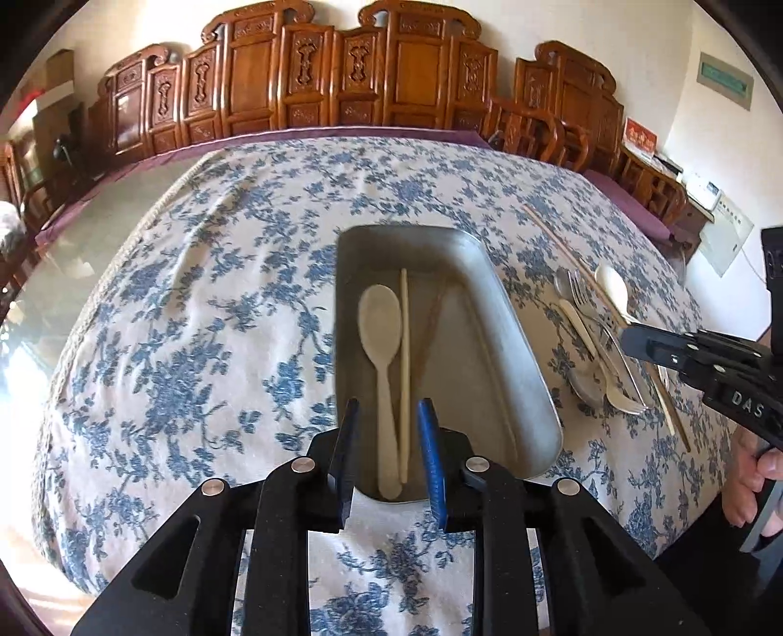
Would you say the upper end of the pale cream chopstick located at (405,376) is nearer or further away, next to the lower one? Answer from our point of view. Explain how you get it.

Ends: upper (405,268); lower (404,484)
Axis, lower to upper (right, down, forward): [0.03, -0.78, 0.63]
Result: further away

